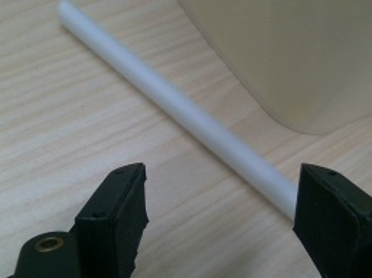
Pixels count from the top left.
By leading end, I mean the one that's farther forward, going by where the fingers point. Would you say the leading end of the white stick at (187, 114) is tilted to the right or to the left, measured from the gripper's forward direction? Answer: left
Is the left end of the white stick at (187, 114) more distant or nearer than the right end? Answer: more distant
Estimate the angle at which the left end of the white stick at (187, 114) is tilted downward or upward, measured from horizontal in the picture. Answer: up by 39°
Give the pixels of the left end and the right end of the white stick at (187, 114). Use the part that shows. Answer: (56, 7) and (302, 208)
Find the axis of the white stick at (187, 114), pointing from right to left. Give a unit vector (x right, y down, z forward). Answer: x=-0.73, y=-0.61, z=0.30
